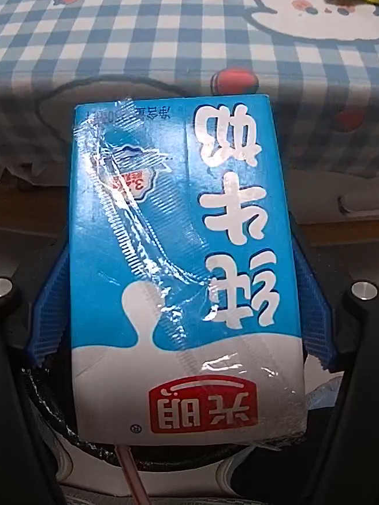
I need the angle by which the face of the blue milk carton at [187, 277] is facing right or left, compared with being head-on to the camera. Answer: 0°.
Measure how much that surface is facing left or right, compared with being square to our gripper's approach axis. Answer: 1° left.
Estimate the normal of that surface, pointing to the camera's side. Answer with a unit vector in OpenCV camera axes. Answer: (0.00, -0.17, -0.99)
